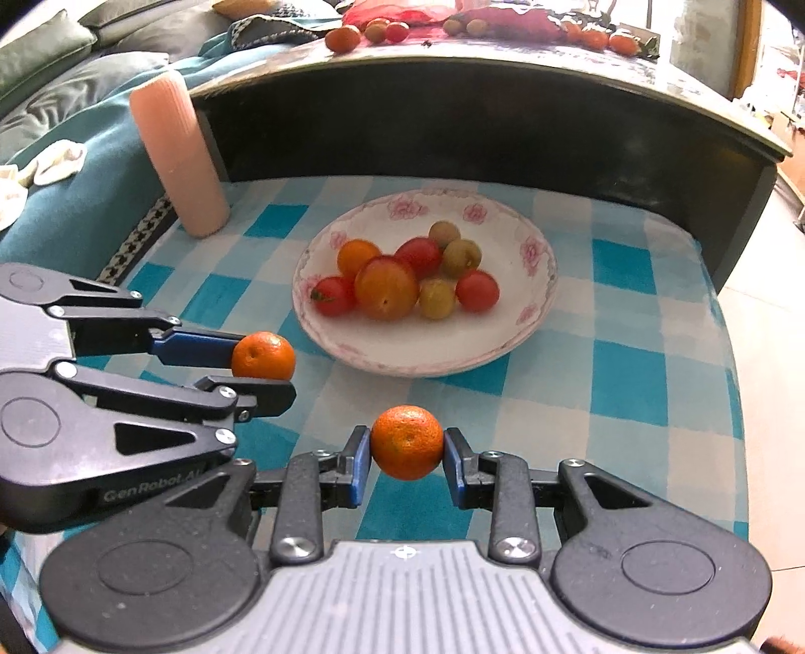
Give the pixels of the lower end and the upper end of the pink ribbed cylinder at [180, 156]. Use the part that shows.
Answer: [215, 232] and [150, 80]
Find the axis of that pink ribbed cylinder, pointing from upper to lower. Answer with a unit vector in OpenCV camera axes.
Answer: [0.07, 0.60, 0.79]
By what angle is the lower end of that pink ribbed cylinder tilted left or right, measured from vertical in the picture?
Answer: 23 deg right
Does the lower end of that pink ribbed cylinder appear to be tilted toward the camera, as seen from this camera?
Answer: no
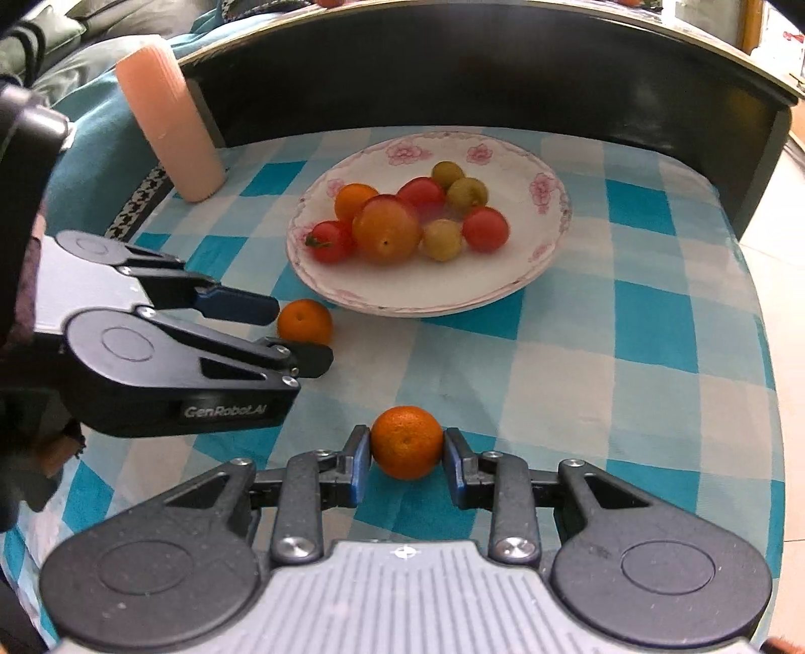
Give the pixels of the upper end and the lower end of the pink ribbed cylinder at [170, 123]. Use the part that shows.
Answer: [134, 52] and [210, 195]
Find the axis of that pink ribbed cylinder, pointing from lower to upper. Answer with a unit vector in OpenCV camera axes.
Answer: [-0.13, -0.53, -0.84]
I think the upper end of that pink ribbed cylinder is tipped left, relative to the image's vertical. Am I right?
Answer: yes
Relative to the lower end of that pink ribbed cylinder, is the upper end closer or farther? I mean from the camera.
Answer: closer
